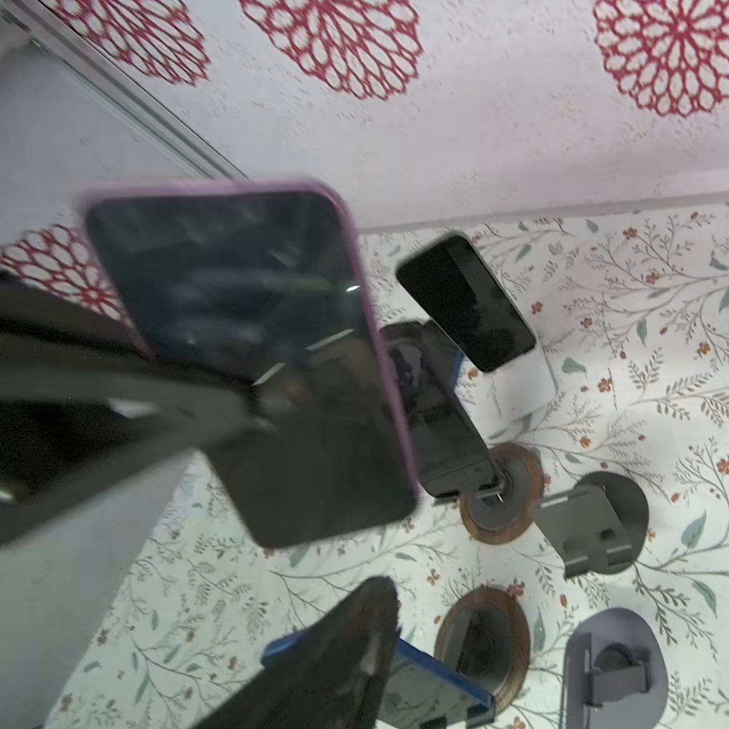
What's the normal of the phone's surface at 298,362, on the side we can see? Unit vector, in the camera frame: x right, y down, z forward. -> x=-0.22, y=0.45, z=-0.87
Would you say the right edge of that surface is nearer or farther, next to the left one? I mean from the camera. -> nearer
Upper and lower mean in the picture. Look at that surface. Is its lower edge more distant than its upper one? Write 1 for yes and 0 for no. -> 1
